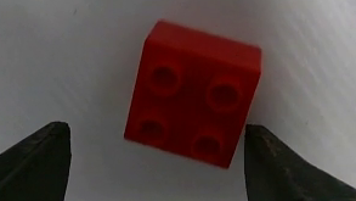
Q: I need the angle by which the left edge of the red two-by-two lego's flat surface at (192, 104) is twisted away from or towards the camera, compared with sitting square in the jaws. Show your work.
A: Normal (right, down, forward): (-0.09, 0.39, -0.92)
Line between the fingertips: (1.00, 0.00, 0.00)
Result: Away by 5 deg
